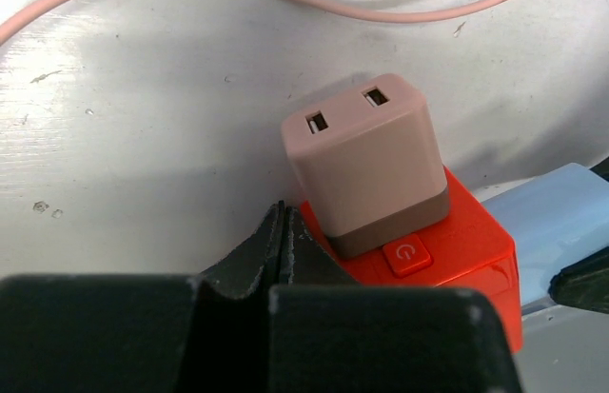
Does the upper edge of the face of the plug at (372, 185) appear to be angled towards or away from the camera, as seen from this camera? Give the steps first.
Normal (right, down, forward): [0.14, 0.48, -0.86]
Result: Towards the camera.

